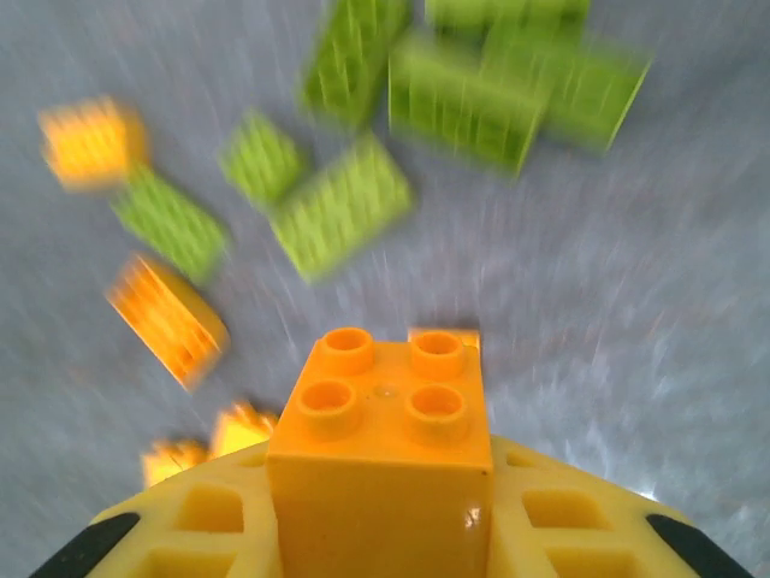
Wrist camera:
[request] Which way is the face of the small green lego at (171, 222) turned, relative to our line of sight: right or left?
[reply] left
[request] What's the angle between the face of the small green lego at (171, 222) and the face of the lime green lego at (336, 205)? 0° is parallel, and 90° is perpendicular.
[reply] 1°
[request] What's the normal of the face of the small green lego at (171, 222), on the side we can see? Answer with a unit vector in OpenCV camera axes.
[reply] x=-0.27, y=0.05, z=-0.96
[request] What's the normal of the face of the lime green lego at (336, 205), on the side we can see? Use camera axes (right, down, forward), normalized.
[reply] x=-0.28, y=0.06, z=-0.96
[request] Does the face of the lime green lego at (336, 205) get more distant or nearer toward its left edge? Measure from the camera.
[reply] more distant
